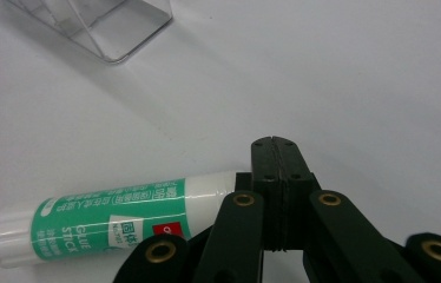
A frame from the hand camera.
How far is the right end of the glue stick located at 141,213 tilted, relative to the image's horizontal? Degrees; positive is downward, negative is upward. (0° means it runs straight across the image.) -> -12
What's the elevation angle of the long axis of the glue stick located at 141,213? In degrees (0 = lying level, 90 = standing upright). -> 0°.
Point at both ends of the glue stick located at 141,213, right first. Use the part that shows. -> 239,192 and 0,243
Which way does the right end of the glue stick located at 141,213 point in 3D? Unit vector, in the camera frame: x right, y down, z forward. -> [0.98, -0.18, 0.02]
